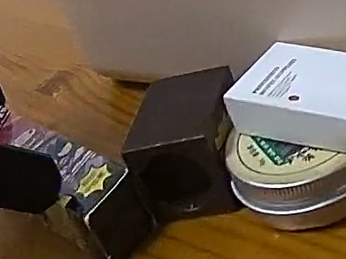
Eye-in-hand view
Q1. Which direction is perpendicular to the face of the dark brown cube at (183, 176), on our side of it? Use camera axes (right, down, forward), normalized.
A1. [-0.30, 0.55, -0.78]

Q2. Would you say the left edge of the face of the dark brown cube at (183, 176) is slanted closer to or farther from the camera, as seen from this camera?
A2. Farther

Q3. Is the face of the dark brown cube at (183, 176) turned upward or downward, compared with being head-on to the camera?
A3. Down

